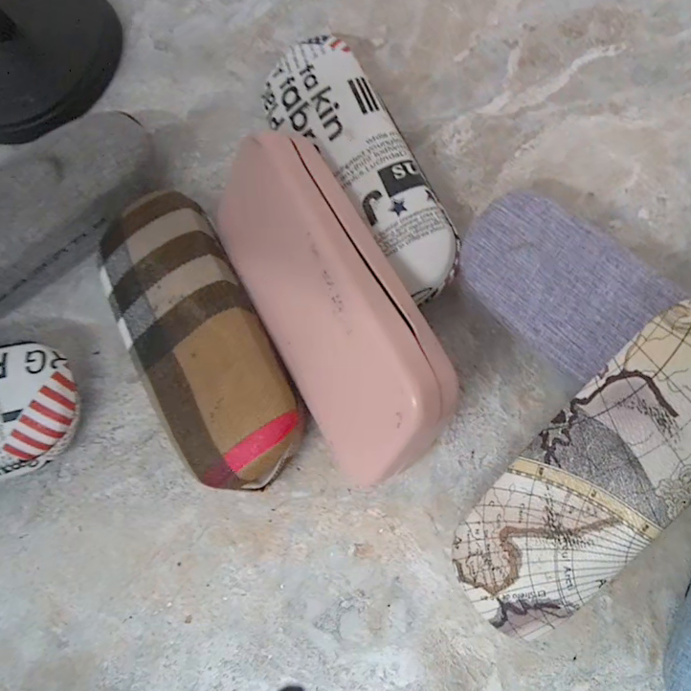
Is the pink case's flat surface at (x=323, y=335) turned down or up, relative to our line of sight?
down
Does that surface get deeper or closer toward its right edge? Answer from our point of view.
closer
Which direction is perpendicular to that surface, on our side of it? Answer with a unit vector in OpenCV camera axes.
[-0.77, 0.13, -0.63]
